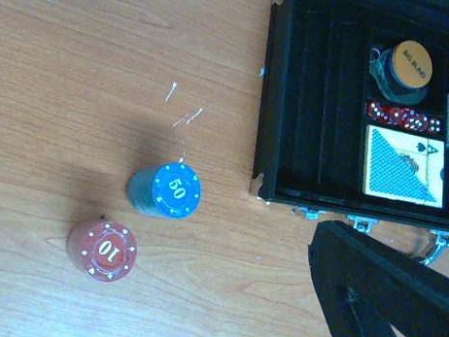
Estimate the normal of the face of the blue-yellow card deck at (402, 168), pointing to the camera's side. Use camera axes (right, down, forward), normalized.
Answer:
x=0.46, y=0.02, z=-0.89
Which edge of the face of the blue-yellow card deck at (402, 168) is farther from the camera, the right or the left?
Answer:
Right.
